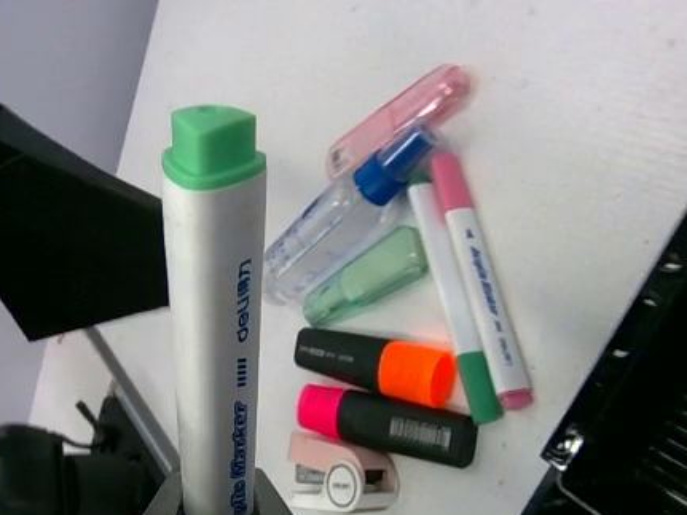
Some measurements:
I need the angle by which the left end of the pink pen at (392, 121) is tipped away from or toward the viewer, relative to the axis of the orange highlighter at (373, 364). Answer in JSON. {"direction": "toward", "degrees": 14}
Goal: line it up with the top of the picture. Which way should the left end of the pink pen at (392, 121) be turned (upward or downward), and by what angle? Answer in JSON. {"turn": "up", "degrees": 32}
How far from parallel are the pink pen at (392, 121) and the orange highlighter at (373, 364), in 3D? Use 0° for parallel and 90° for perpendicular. 23 degrees
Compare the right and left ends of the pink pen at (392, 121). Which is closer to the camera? right
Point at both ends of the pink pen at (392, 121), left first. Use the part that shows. (323, 165) and (467, 73)
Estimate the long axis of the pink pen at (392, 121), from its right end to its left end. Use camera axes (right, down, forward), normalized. x=-0.72, y=0.32, z=0.62
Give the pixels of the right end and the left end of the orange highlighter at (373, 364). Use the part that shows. (454, 384) and (296, 344)
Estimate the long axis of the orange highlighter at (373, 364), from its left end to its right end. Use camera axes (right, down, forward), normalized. x=0.66, y=0.05, z=-0.75
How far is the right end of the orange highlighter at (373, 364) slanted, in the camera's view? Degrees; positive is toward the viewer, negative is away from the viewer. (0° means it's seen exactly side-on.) 45
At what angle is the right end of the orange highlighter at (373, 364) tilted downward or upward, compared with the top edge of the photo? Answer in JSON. {"direction": "down", "degrees": 14}
